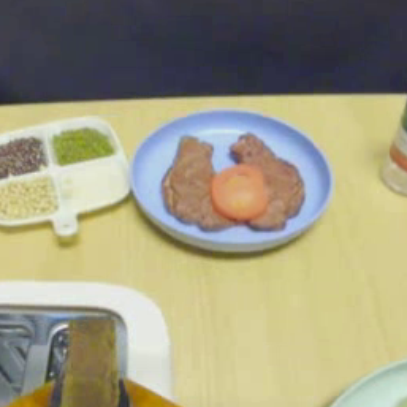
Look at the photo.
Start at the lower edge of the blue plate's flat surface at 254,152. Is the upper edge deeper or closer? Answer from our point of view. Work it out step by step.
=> Normal (right, down, forward): x=0.07, y=-0.67, z=-0.74
Result: Deeper
